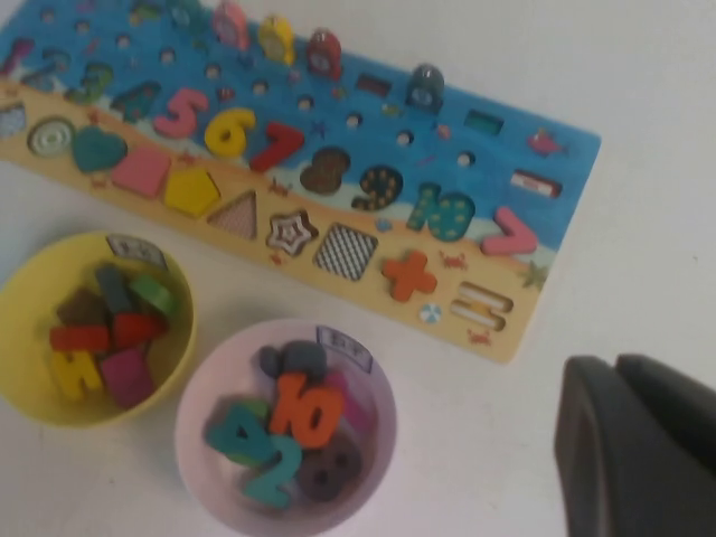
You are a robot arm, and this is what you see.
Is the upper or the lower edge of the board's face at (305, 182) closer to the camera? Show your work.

Normal (right, down, forward): x=-0.05, y=-0.41, z=-0.91
Result: The lower edge.

